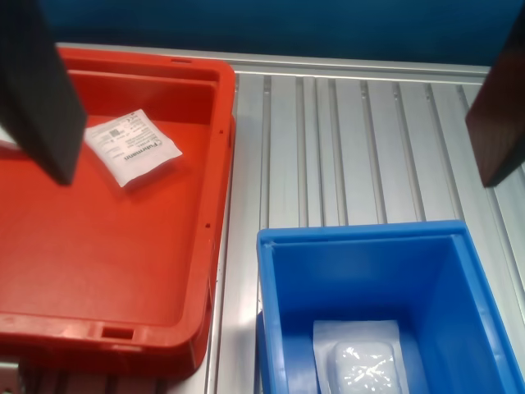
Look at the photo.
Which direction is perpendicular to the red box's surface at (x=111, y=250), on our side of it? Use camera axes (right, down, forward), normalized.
[0.07, -0.57, -0.82]
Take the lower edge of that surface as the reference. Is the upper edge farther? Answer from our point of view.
Yes
